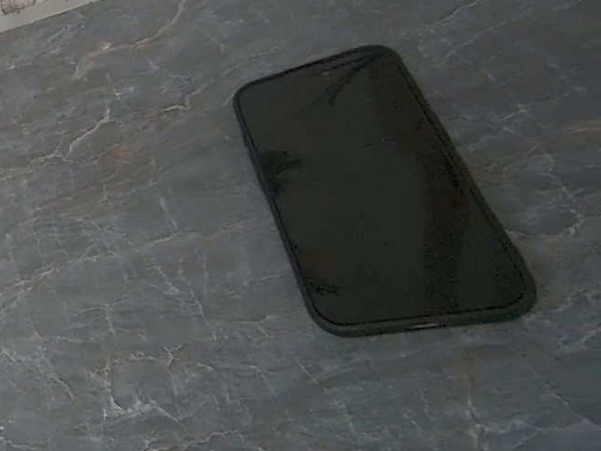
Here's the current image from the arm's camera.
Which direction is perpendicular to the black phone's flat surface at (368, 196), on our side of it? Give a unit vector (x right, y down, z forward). x=-0.14, y=-0.46, z=-0.88
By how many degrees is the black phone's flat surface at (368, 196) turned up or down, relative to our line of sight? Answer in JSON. {"direction": "up", "degrees": 29}
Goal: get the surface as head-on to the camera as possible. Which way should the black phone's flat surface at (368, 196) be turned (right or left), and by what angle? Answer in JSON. {"turn": "right", "degrees": 6}
